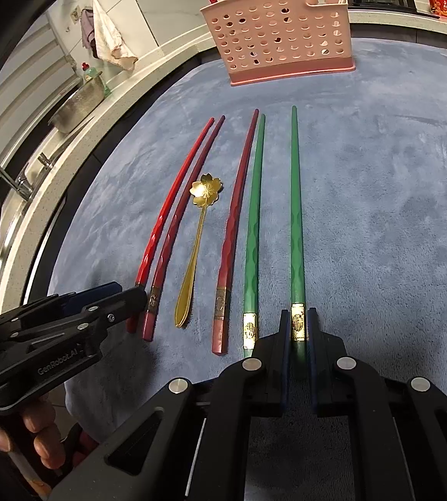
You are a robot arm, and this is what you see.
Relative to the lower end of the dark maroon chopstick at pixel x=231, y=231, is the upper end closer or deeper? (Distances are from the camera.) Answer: Deeper
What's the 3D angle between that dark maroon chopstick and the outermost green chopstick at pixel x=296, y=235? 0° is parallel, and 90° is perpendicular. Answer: 1°
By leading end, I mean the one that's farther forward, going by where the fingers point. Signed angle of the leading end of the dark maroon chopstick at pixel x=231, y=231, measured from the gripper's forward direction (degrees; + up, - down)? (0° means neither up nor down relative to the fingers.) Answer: 49
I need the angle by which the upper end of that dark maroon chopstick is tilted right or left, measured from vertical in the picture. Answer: Right by 9°
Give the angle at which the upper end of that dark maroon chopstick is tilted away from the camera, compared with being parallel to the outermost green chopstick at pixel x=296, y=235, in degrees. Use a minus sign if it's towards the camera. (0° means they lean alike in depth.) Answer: 0
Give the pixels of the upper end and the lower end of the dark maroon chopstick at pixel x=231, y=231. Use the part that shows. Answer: x=257, y=109 and x=219, y=355
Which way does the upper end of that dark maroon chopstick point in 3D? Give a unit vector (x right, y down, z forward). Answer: [0.13, -0.88, 0.45]
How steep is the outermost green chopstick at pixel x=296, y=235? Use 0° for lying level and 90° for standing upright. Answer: 1°
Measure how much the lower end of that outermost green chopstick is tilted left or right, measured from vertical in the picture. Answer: Right by 1°
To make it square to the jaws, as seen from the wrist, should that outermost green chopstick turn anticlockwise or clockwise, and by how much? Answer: Turn it clockwise by 2°
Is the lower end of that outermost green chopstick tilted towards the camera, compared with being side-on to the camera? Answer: Yes
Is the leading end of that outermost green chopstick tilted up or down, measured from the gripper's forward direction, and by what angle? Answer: Up by 49°
